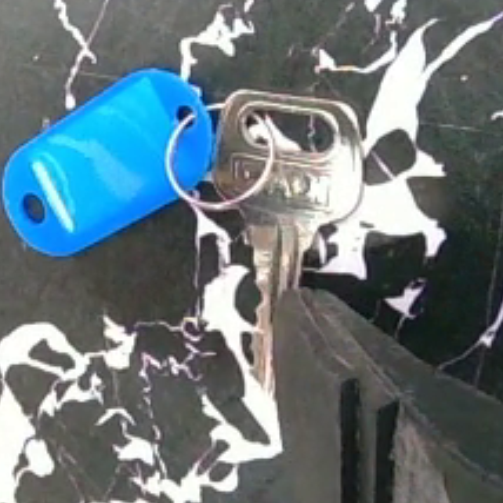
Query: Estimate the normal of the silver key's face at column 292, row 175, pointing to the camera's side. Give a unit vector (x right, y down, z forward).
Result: [-0.36, 0.31, -0.88]
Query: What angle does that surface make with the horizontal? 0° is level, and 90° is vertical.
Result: 3 deg.
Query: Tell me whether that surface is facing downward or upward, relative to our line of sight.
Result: Down.
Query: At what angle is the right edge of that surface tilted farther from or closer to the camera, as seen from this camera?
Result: 19 deg closer.
